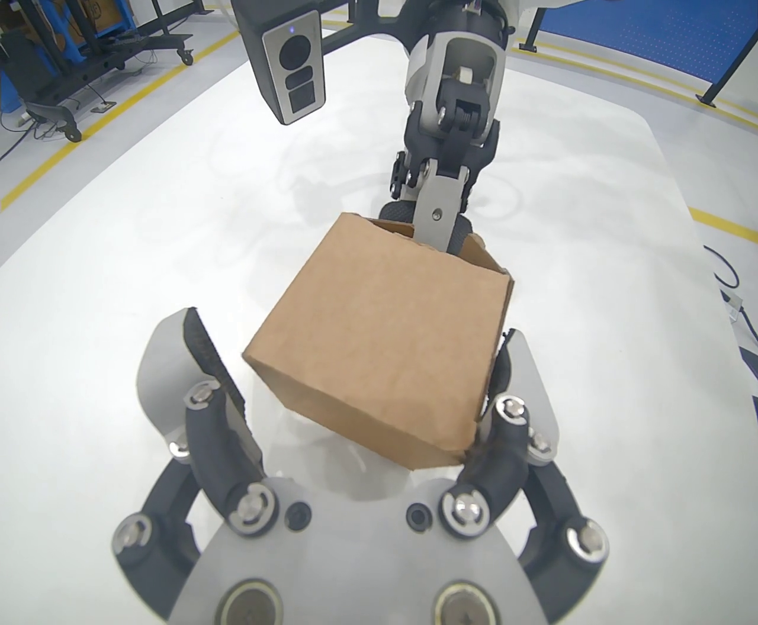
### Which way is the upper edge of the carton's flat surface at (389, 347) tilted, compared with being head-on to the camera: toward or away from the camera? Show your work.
Normal (right, down, forward): x=0.21, y=-0.49, z=-0.85
Result: away

